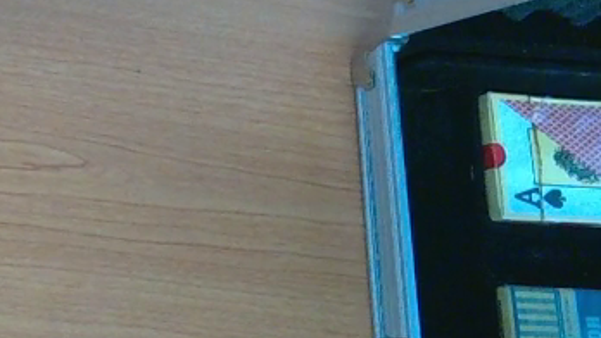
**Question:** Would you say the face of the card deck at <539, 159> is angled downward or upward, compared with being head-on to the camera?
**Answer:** Up.

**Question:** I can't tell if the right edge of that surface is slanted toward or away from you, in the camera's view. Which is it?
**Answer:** Away.

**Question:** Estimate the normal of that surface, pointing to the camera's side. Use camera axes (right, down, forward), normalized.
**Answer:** (0.44, -0.15, -0.88)

